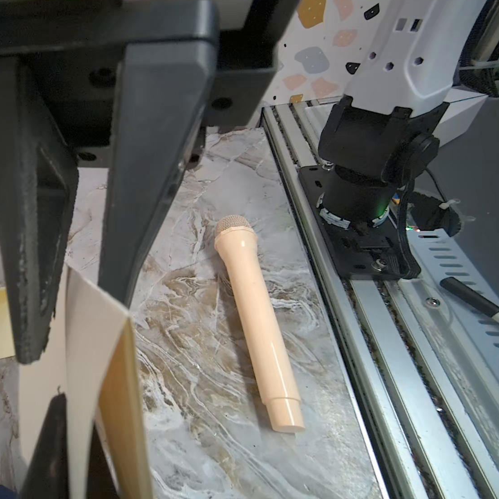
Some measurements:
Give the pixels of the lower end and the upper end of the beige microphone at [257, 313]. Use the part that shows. [290, 432] and [228, 215]
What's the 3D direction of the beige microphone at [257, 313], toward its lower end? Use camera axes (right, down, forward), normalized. [0.22, 0.75, -0.62]
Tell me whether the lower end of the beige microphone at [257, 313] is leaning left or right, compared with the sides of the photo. right
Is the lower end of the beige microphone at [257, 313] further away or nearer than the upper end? nearer
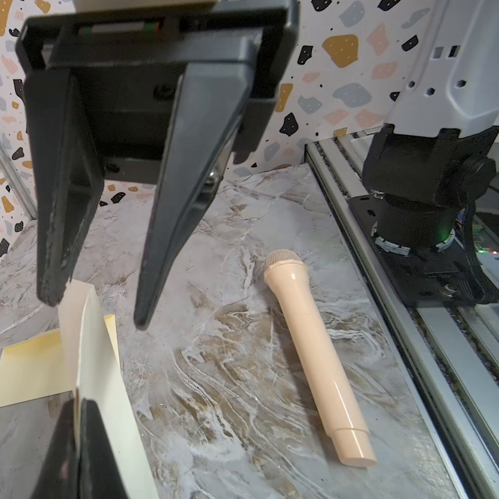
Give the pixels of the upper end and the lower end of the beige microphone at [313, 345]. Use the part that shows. [278, 249] and [358, 466]
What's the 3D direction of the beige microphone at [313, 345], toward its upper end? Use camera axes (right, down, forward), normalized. [-0.17, -0.67, 0.73]
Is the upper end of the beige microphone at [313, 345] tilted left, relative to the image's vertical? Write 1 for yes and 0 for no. 1
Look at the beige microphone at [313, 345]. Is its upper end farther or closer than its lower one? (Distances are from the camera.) farther
